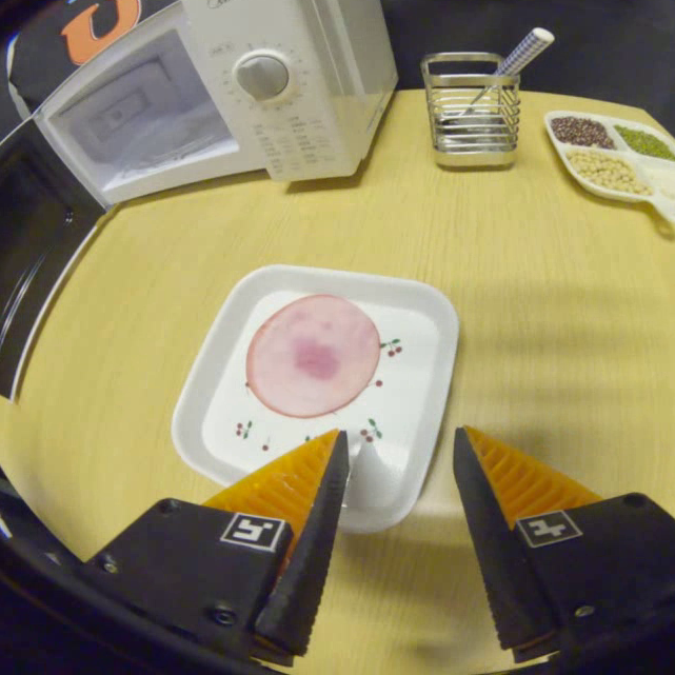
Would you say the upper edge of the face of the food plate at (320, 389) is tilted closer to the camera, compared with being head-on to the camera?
no
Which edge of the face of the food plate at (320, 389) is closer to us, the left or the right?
the right edge
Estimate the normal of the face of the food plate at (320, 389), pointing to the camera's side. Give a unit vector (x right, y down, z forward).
[-0.28, -0.38, -0.88]
